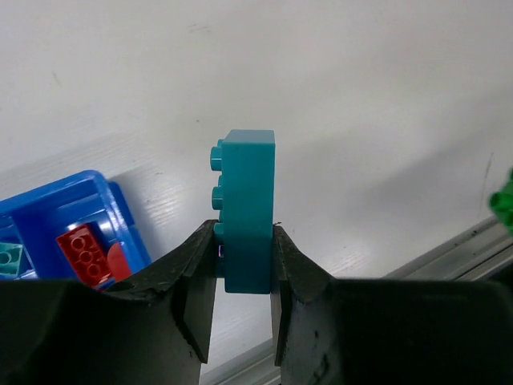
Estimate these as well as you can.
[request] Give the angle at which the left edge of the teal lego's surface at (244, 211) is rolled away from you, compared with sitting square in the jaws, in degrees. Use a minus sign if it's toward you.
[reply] 3
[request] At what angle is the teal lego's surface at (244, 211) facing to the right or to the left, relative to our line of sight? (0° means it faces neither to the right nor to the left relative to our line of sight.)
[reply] To the left by 6°.
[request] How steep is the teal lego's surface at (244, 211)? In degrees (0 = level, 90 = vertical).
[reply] 25°.
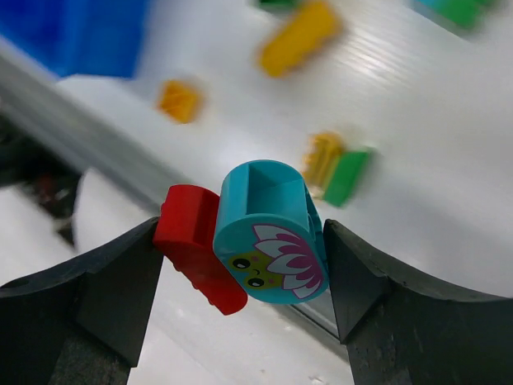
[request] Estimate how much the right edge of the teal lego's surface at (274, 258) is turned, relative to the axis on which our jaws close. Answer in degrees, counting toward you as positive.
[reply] -1
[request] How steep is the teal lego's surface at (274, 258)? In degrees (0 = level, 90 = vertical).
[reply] 38°.
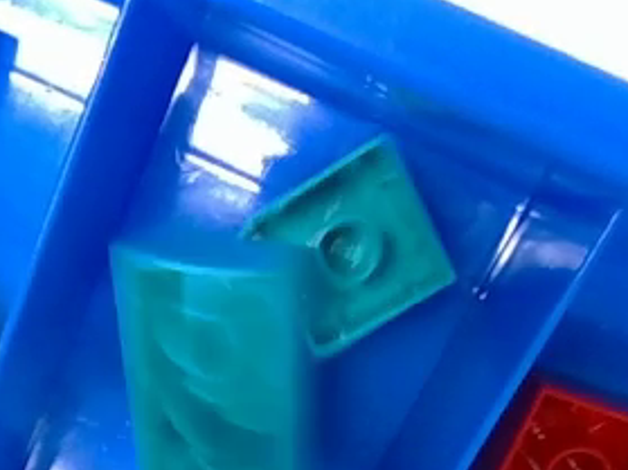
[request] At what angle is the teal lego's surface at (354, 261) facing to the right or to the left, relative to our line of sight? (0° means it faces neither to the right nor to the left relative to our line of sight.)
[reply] To the left by 1°.
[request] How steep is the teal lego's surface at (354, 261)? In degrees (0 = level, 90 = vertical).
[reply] 4°.
